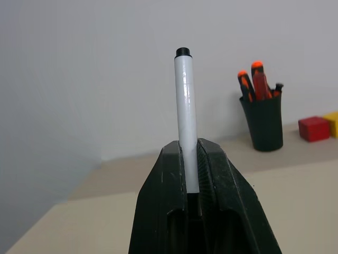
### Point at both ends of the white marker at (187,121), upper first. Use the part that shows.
(182,47) and (192,193)

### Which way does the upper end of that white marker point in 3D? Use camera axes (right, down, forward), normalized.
(-0.04, -0.95, 0.29)

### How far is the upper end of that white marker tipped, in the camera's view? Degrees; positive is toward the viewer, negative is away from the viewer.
-21

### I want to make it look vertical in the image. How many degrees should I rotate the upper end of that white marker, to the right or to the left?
Turn it 4 degrees right.

